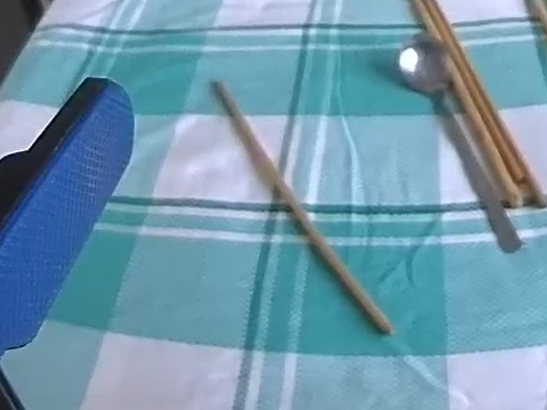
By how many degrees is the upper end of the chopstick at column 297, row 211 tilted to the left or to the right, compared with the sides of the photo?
left by 35 deg
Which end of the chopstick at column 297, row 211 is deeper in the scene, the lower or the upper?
upper
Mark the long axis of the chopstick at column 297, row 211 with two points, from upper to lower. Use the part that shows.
column 213, row 81 and column 389, row 335
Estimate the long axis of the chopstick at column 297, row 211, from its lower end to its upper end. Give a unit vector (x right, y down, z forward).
[-0.41, -0.66, 0.63]
